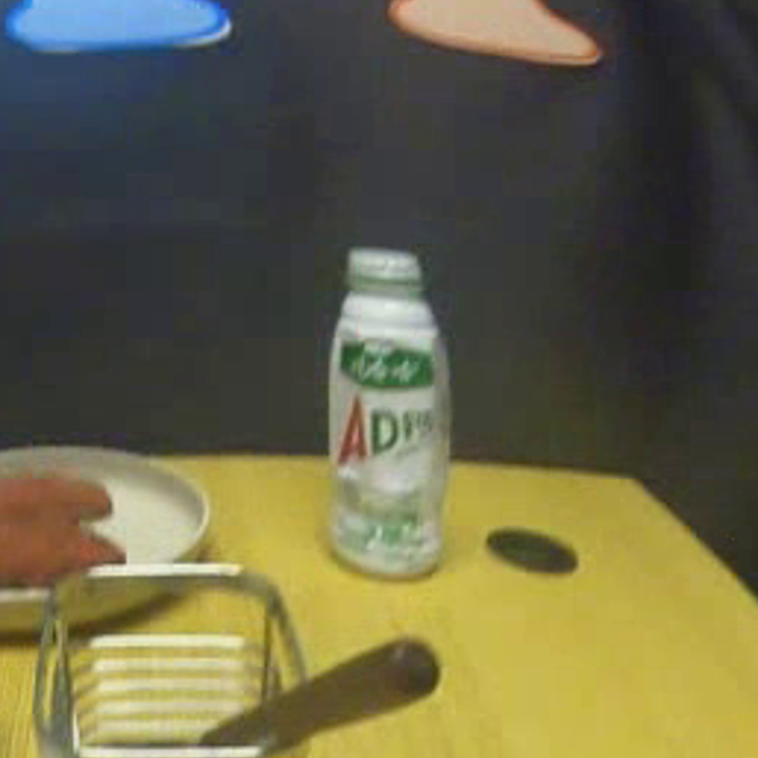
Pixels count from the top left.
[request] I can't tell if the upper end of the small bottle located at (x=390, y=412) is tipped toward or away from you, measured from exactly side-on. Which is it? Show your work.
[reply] Ends: upper (x=381, y=248); lower (x=383, y=578)
Axis, lower to upper (right, down, forward): [0.05, -0.98, -0.19]
Result: toward
